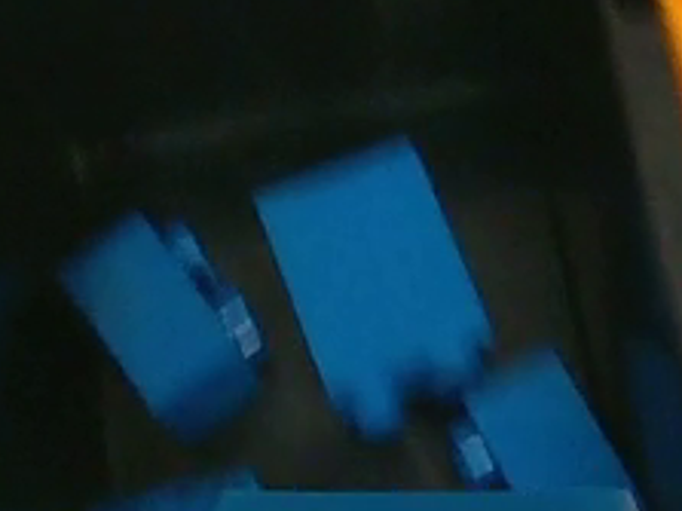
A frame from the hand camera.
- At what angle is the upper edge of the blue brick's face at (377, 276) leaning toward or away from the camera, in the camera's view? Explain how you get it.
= Normal (right, down, forward): [-0.11, -0.29, -0.95]
Result: 16° away
